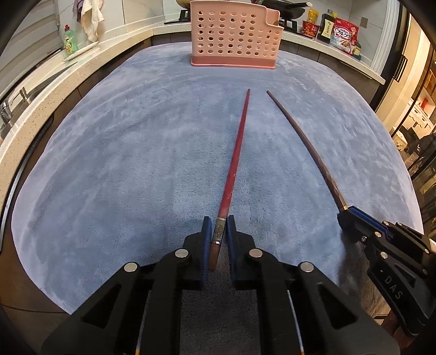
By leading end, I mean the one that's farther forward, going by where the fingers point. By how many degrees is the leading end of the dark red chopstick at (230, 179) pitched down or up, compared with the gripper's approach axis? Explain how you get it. Ends: upper (249, 89); lower (209, 270)
Axis, lower to upper (right, down, forward): x=0.22, y=-0.82, z=0.52
Fingers: x=-0.01, y=-0.27, z=0.96
Result: 42° up.
